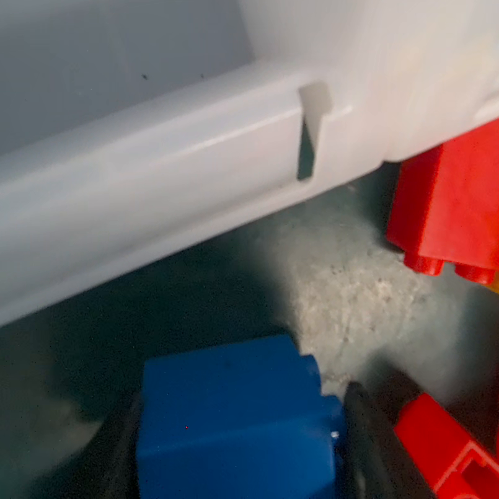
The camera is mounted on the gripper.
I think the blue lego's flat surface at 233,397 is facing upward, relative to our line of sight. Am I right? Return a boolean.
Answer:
True
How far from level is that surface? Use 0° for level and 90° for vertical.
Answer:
89 degrees.
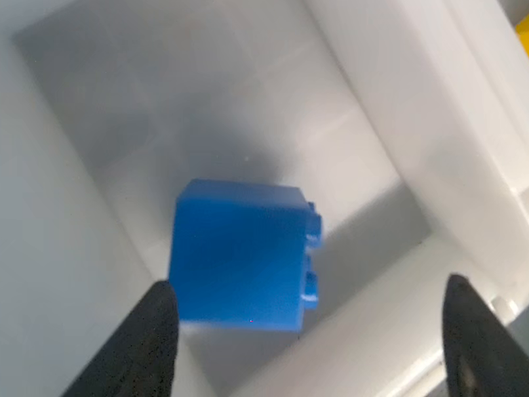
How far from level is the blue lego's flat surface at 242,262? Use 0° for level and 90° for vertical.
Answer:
4 degrees.
